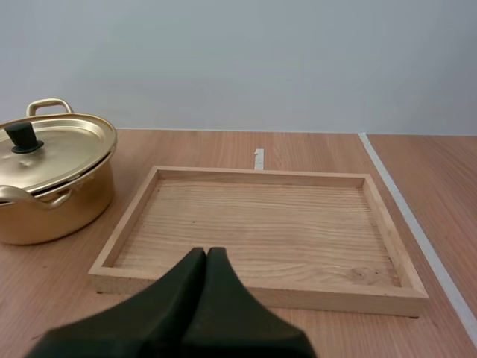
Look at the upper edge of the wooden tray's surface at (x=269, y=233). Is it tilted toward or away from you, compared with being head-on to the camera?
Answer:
Away.
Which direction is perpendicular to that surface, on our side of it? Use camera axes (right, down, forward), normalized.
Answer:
(-0.02, -0.81, -0.59)
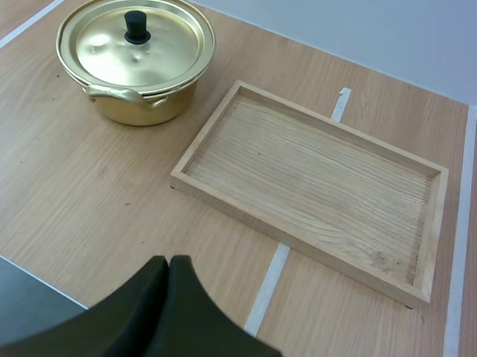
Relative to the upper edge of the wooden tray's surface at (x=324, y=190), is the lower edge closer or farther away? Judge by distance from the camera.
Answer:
Closer.
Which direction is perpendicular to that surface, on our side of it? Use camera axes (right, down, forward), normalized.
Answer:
(0.14, -0.50, -0.85)
